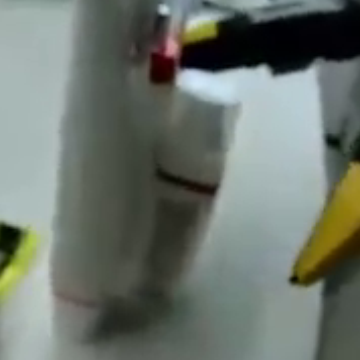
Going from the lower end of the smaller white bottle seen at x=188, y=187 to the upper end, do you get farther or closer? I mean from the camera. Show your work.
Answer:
Ends: upper x=211, y=71; lower x=157, y=303
Axis, lower to upper (right, down, forward): (0.20, -0.88, -0.44)
Result: closer
